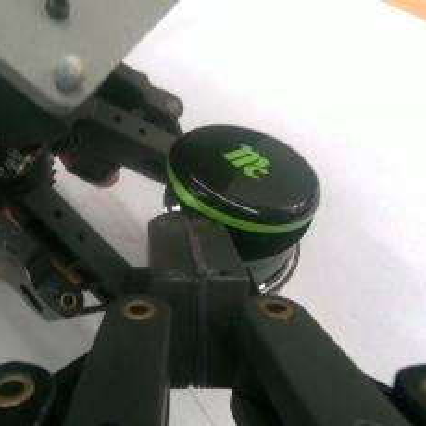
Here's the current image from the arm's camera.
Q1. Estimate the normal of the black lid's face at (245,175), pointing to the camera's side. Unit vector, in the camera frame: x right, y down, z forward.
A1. (0.11, -0.65, -0.75)

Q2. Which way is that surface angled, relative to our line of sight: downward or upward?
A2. Up

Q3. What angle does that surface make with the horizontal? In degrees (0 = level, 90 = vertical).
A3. 10 deg

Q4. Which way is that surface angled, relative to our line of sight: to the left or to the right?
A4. Right

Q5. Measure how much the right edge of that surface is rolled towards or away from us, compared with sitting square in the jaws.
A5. 2 deg towards

